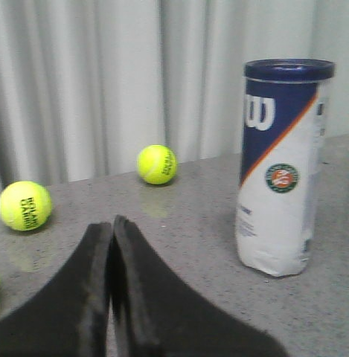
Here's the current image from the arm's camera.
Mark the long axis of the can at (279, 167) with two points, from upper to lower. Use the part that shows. (289, 58) and (270, 275)
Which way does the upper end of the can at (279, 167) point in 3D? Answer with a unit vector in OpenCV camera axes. (-0.02, -0.91, -0.41)
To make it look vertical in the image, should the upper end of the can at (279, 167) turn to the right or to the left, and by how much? Turn it 5 deg left.
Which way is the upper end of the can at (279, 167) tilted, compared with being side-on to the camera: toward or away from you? Toward.
